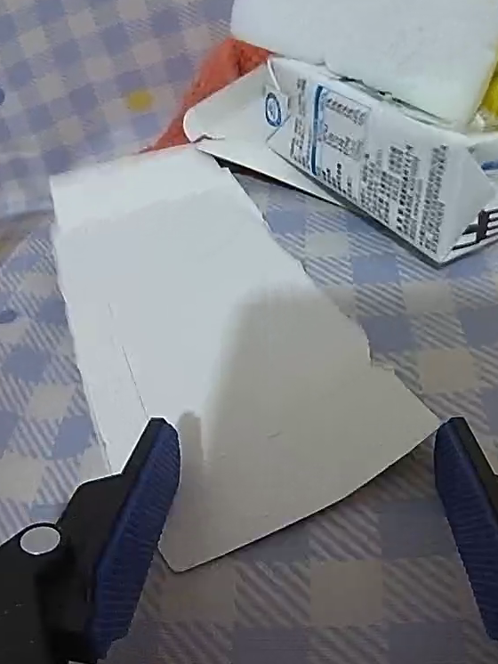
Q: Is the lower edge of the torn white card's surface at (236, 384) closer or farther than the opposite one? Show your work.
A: Normal (right, down, forward): [-0.13, -0.69, -0.71]
Result: Closer
